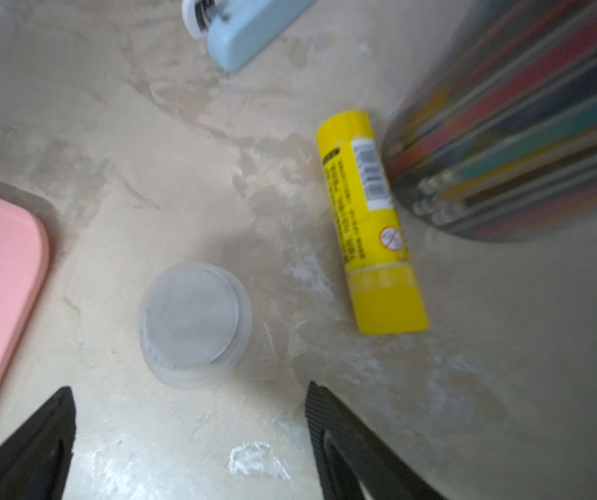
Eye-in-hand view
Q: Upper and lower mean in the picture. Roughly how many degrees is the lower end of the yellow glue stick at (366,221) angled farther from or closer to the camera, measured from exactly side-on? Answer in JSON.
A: {"direction": "closer", "degrees": 14}
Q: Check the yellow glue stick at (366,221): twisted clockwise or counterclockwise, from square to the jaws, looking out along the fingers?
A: CCW
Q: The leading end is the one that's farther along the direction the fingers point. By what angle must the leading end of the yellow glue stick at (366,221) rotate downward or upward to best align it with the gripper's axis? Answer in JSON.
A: {"turn": "down", "degrees": 49}
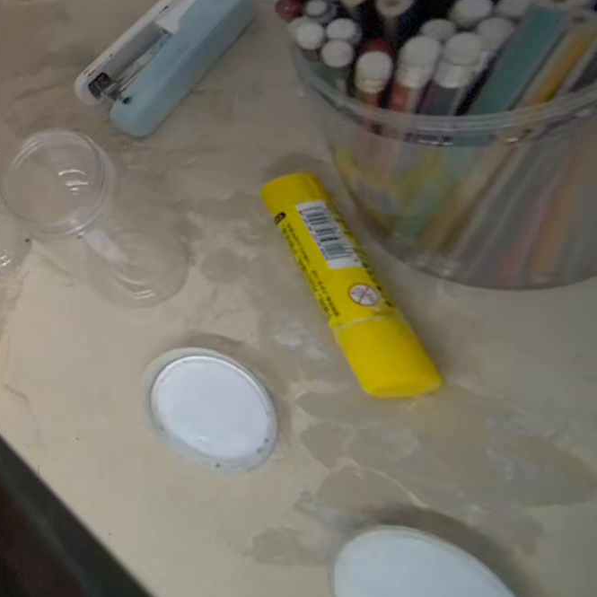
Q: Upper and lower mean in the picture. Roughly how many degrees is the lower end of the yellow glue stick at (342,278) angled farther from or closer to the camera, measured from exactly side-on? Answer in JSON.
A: {"direction": "closer", "degrees": 18}
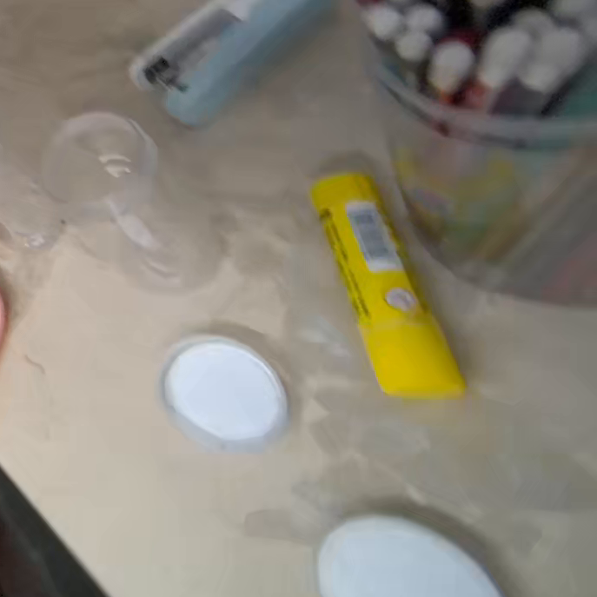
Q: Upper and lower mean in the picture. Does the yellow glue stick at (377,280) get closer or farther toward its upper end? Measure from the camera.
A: farther
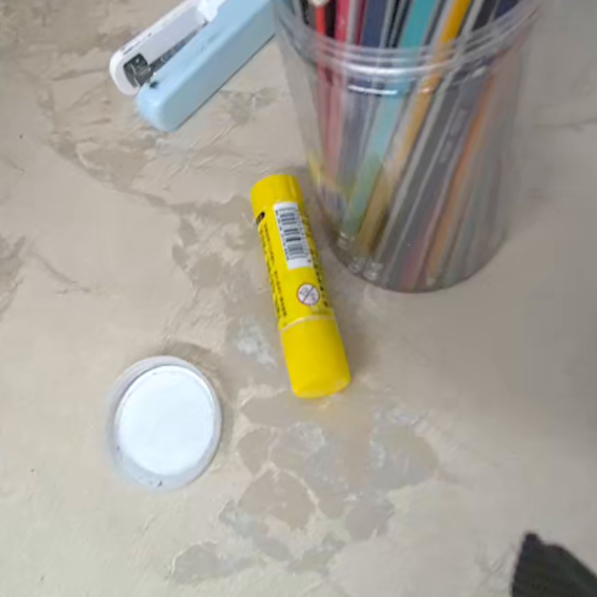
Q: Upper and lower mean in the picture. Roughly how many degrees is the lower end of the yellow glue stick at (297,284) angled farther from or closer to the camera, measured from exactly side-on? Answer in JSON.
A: {"direction": "closer", "degrees": 23}
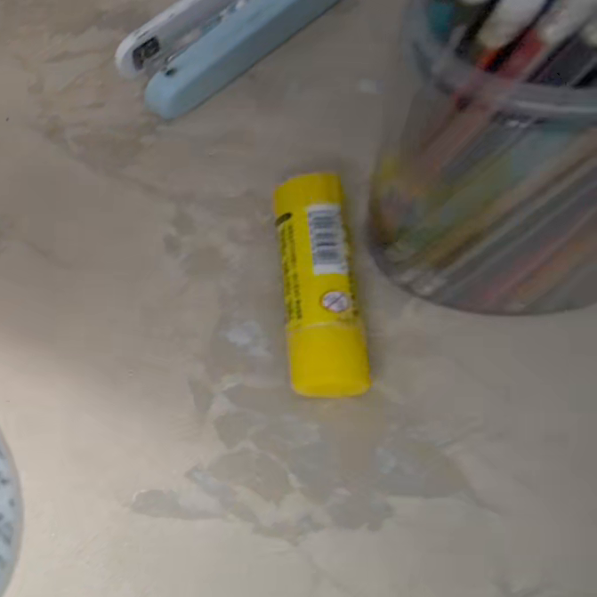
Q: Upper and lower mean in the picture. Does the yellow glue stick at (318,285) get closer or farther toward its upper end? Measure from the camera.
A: farther
